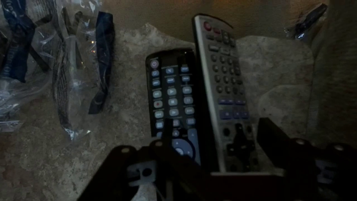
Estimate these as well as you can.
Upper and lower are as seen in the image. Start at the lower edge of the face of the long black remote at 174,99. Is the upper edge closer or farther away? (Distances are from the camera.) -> farther away
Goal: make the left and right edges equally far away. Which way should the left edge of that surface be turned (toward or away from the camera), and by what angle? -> turn it toward the camera by 14 degrees
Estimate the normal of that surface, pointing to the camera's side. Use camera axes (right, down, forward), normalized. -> x=-0.22, y=-0.17, z=-0.96
